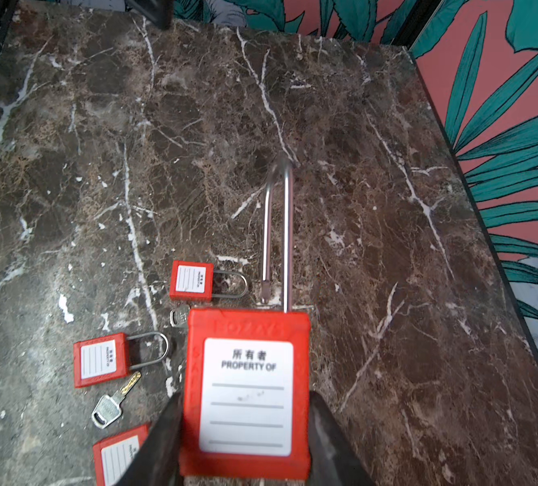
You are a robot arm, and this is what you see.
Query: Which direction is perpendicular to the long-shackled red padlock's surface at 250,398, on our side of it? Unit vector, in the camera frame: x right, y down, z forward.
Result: (0.11, -0.15, -0.98)
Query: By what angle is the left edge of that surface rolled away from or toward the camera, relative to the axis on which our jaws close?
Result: 0°
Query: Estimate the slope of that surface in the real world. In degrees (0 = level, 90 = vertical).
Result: 17°
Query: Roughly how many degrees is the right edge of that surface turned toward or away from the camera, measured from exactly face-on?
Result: 2° away from the camera
